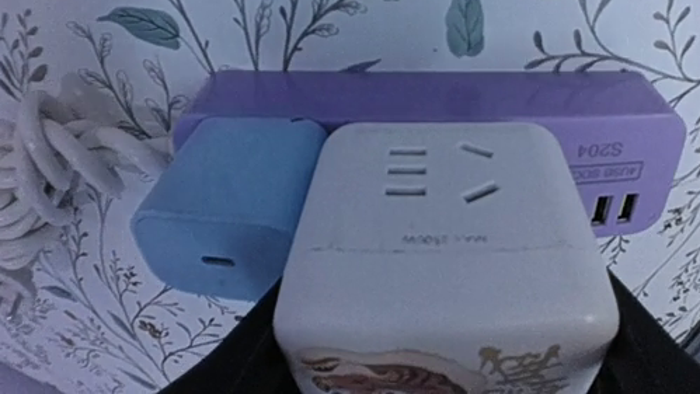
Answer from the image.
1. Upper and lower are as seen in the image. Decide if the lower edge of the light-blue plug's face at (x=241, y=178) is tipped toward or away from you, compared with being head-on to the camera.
toward me
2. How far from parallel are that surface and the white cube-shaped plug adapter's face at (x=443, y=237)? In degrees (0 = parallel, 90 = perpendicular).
2°
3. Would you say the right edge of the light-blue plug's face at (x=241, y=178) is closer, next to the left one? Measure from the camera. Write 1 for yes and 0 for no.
1
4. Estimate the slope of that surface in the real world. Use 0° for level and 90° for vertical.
87°
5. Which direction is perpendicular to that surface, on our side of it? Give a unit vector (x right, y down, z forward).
x=-0.10, y=-0.74, z=-0.67
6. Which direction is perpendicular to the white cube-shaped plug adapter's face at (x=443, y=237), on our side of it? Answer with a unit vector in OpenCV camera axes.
x=-0.10, y=-0.76, z=-0.65
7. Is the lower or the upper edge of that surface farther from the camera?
the upper edge
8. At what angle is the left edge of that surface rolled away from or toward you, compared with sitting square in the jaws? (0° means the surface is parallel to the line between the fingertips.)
0°
